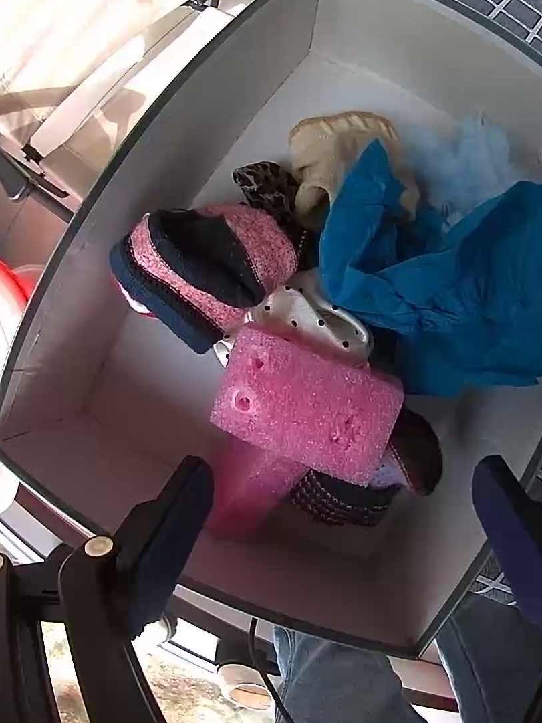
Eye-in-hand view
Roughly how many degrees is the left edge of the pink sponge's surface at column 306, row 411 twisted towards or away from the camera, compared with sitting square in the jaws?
Towards by 1°.
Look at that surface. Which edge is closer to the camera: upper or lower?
Upper.
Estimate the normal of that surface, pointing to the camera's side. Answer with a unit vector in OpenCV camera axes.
(-0.14, 0.10, -0.98)
